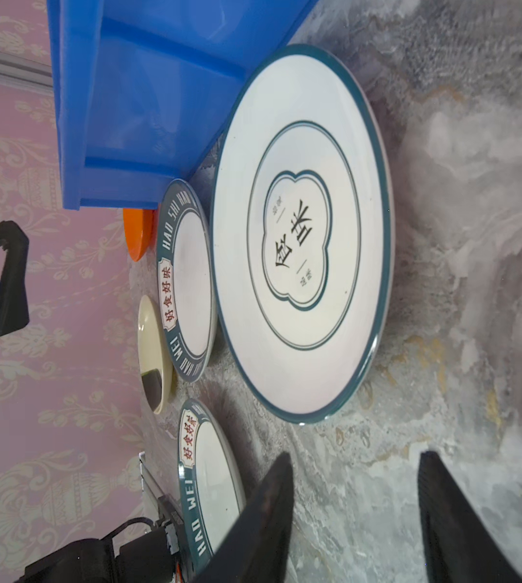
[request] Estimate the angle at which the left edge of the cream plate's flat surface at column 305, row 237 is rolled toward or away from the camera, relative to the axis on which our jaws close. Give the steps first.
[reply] Normal (right, down, forward): (-0.90, 0.08, -0.42)
Line between the fingertips: (0.96, 0.00, -0.26)
Result: away by 49°
